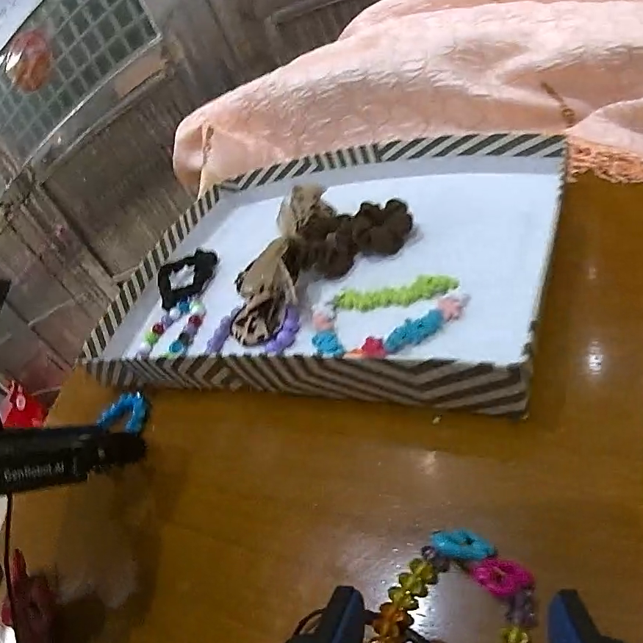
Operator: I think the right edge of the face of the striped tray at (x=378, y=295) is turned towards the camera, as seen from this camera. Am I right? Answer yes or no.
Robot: Yes
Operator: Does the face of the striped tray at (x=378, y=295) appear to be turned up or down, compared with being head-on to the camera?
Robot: Up
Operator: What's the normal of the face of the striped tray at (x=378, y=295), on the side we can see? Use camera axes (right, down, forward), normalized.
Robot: [-0.41, -0.69, -0.60]
